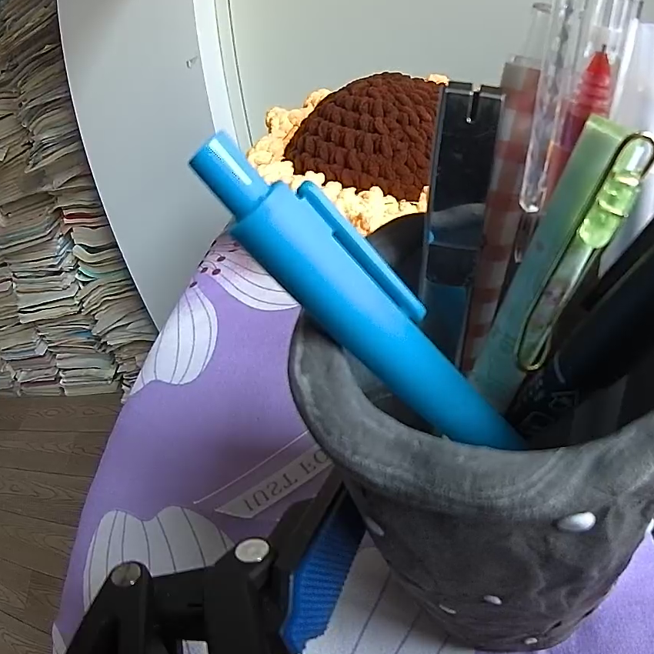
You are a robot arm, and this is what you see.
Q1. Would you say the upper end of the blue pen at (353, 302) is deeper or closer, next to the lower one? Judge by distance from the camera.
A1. Closer.

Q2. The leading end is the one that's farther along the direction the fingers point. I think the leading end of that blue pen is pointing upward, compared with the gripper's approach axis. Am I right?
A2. Nope.

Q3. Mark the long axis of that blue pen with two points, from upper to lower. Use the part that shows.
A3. (208, 139) and (511, 458)

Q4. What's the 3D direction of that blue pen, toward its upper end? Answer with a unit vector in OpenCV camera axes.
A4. [-0.68, -0.64, -0.37]

